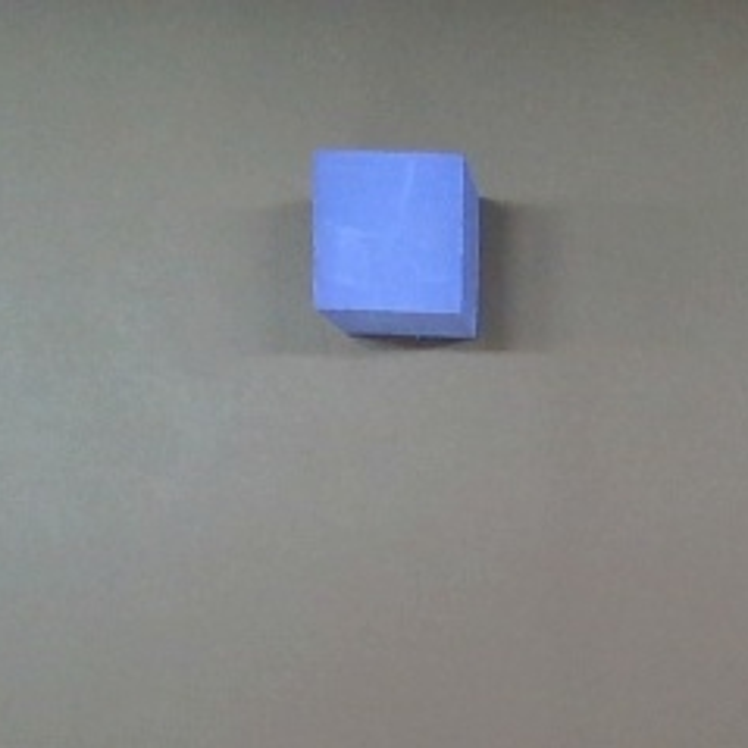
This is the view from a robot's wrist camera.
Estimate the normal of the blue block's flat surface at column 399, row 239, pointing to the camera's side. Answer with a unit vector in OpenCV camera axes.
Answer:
x=-0.15, y=-0.09, z=-0.98
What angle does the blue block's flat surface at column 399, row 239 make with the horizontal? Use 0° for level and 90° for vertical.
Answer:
2°.
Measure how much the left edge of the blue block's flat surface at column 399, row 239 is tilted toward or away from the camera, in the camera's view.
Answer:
Away by 8°.
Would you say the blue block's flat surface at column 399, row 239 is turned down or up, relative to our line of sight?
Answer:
Up.
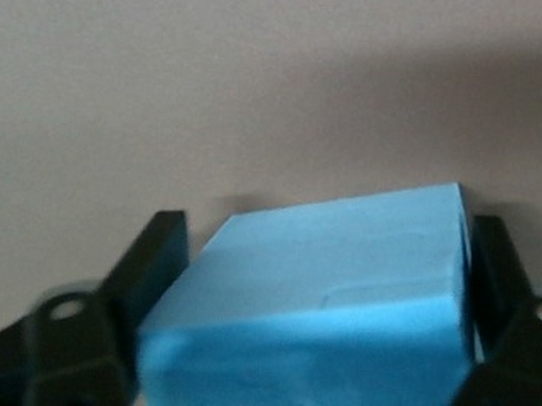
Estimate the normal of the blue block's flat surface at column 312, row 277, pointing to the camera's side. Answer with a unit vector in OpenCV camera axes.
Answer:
x=-0.20, y=-0.92, z=-0.33
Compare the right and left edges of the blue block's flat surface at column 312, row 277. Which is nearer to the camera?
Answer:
Right.
